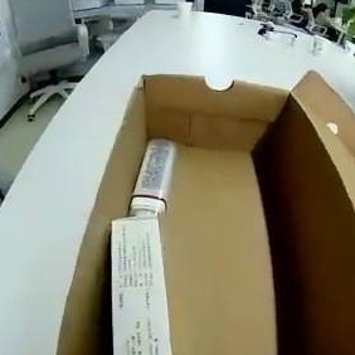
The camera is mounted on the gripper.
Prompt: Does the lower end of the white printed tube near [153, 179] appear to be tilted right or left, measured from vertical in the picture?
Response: left

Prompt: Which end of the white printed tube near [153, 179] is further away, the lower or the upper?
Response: the upper end

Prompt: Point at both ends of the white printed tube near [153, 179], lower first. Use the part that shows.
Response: [144, 219] and [163, 139]

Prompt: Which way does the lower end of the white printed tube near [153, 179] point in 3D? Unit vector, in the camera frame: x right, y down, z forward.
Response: (-0.10, 0.69, -0.72)

